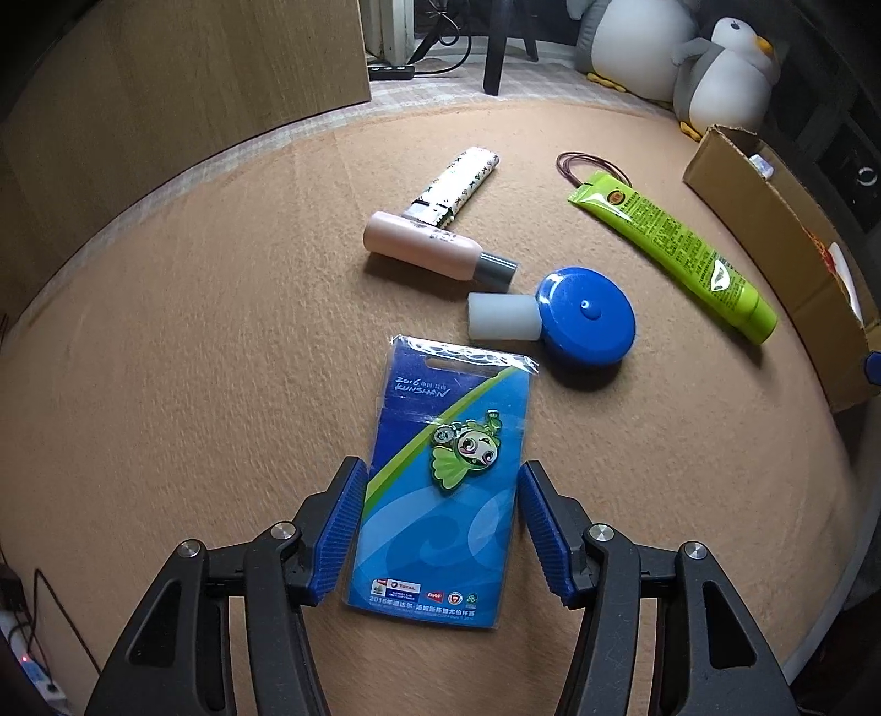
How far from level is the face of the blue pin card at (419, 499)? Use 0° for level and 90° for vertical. 0 deg
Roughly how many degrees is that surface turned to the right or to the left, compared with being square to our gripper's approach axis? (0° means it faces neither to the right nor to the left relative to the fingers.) 1 deg right
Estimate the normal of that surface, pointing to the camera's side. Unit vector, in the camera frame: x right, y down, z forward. (0.02, -0.38, -0.92)
